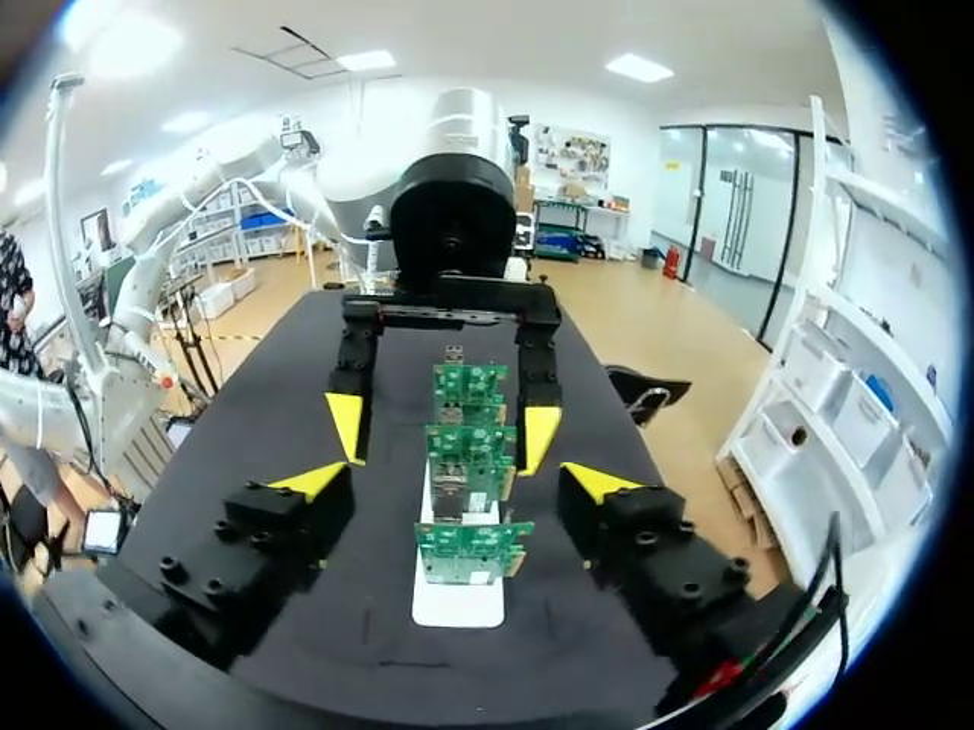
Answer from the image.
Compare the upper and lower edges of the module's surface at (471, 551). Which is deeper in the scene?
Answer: the lower edge
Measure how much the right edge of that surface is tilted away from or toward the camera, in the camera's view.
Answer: away from the camera by 1 degree
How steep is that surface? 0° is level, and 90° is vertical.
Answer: 89 degrees
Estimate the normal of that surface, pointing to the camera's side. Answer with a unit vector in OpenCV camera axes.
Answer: [0.05, 0.56, -0.83]
